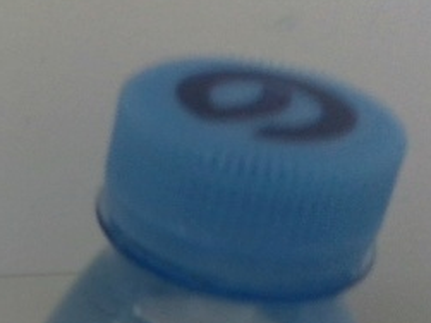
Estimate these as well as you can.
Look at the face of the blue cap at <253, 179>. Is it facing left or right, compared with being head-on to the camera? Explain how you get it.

Normal (right, down, forward): x=0.32, y=0.47, z=-0.82
Result: Right

